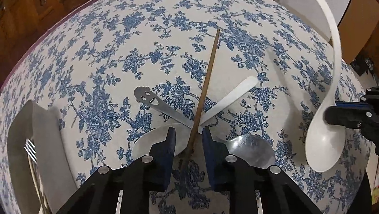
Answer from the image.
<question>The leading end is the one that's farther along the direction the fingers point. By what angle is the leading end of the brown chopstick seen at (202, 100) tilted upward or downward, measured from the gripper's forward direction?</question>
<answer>46 degrees upward</answer>
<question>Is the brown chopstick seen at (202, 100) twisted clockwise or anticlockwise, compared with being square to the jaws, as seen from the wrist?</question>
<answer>Clockwise</answer>
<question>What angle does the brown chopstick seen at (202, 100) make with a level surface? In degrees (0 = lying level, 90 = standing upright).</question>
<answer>1 degree</answer>
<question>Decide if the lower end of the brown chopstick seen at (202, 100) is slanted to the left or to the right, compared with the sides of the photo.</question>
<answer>To the left</answer>
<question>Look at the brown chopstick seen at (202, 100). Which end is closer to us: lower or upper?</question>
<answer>The lower end</answer>
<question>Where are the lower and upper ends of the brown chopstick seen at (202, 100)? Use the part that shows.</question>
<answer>(182, 171) and (219, 28)</answer>
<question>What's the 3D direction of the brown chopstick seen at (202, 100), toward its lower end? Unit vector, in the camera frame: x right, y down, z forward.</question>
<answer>x=-0.26, y=0.88, z=-0.39</answer>
